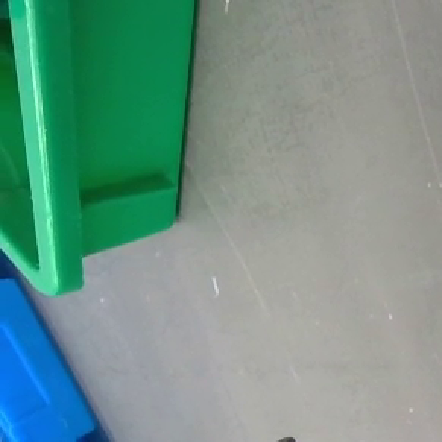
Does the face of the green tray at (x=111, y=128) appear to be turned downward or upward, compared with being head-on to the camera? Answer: down
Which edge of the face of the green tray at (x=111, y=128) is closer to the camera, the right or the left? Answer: left
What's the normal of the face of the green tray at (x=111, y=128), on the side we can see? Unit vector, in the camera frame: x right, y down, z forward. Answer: x=0.71, y=0.52, z=-0.48
